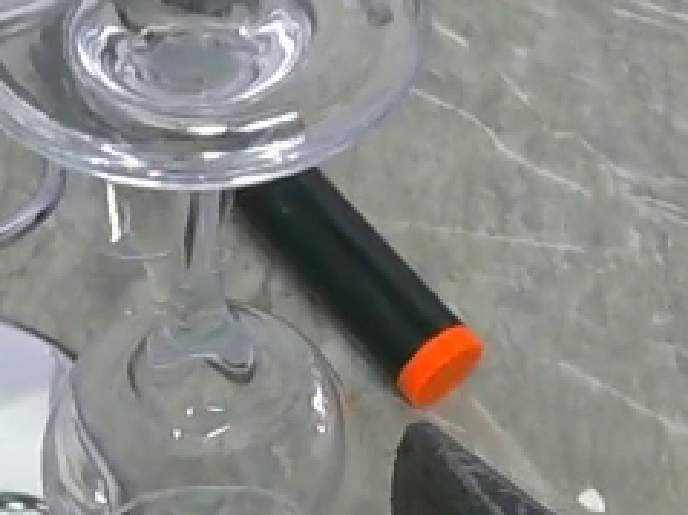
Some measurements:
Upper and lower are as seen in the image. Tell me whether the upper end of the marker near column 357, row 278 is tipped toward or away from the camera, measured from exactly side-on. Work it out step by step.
Ends: upper column 256, row 175; lower column 460, row 384
Axis, lower to upper (right, down, forward): x=-0.63, y=-0.65, z=0.44
Result: Away from the camera.

